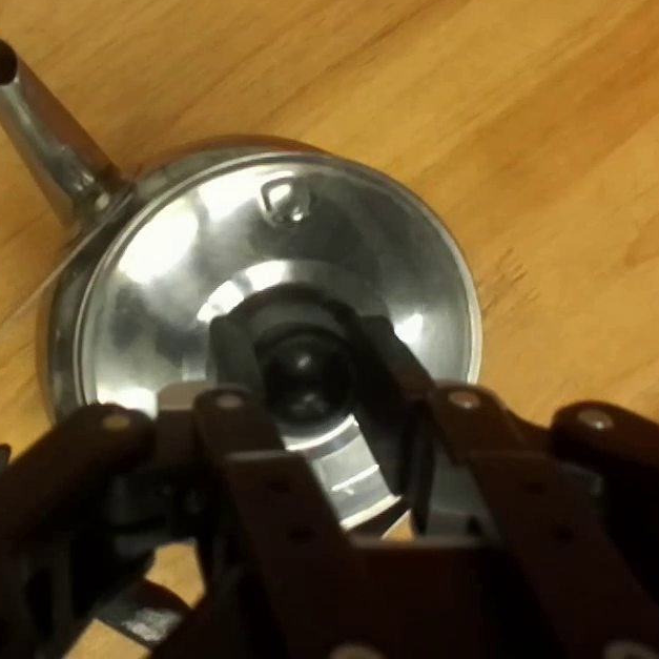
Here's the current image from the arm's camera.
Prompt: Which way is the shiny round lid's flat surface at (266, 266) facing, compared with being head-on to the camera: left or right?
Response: Right

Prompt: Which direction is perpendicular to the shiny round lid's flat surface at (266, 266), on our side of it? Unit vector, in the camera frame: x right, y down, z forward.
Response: [0.32, 0.14, -0.94]

